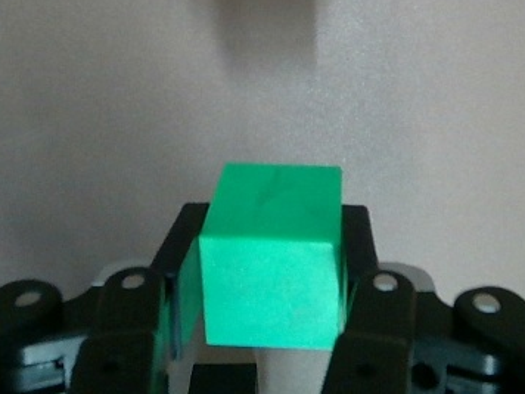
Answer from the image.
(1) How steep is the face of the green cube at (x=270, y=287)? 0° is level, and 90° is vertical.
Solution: 12 degrees.
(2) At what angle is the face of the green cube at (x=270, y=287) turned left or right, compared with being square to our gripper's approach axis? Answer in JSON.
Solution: {"direction": "left", "degrees": 3}
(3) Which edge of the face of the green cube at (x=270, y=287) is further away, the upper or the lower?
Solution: Lower.
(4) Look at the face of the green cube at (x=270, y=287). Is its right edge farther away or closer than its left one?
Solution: Closer.
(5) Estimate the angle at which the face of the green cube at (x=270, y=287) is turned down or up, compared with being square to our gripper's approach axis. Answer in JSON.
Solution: {"direction": "down", "degrees": 9}
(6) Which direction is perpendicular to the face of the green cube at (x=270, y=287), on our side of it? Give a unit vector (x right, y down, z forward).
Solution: (-0.13, 0.47, -0.87)
